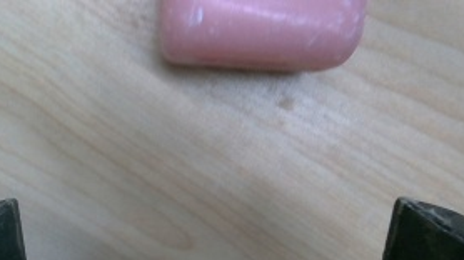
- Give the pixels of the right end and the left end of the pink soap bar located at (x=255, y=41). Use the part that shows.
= (x=360, y=43) and (x=158, y=40)
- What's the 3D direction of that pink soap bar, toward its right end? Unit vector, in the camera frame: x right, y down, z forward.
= (0.99, 0.02, 0.17)
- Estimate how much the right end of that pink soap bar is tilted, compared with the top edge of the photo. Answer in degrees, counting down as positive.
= 1
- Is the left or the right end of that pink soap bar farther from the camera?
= The right end.
